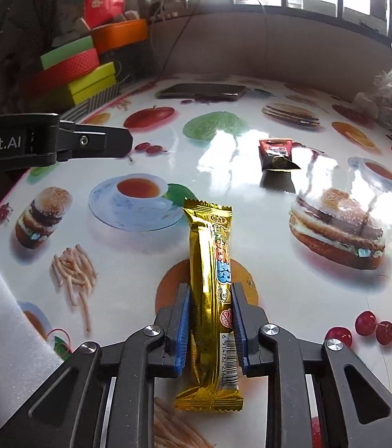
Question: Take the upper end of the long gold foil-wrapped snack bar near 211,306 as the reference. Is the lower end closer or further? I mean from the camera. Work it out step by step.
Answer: Ends: lower 214,411; upper 208,199
Axis, upper to lower (right, down, forward): [-0.01, 0.84, -0.55]
Result: Closer

